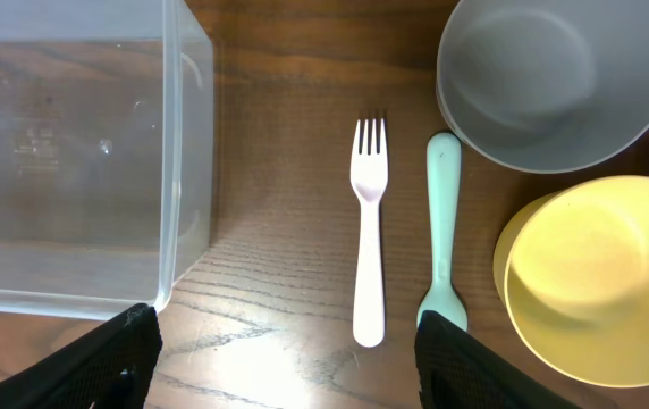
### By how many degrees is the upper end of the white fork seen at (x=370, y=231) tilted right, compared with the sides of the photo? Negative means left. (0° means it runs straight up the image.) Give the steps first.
Ends: upper (x=371, y=119); lower (x=368, y=347)
Result: 1

